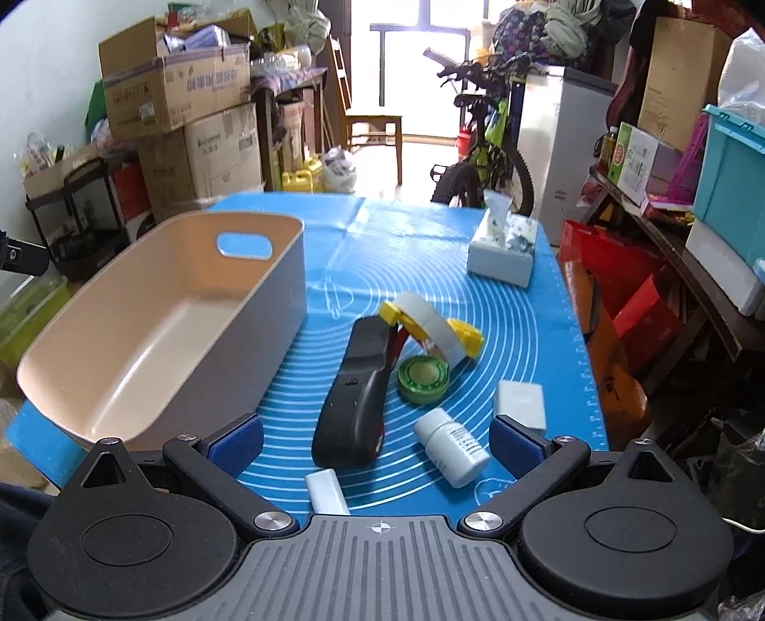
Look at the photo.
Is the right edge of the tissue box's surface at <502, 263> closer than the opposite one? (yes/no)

Yes

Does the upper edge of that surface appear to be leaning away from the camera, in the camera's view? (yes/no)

No

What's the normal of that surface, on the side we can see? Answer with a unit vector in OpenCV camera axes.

[-0.41, 0.52, -0.75]

